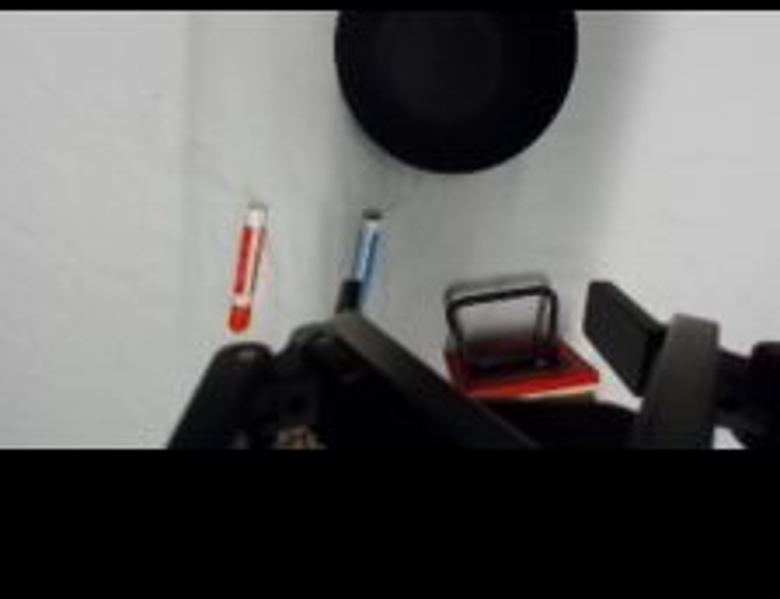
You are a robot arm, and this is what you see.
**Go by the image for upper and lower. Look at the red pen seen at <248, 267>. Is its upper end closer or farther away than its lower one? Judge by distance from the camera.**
Closer

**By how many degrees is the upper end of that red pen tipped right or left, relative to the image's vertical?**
Right by 10 degrees

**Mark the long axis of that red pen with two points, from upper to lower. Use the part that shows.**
<259, 204> and <236, 332>

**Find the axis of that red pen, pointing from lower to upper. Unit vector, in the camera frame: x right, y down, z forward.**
[0.22, -0.93, -0.28]

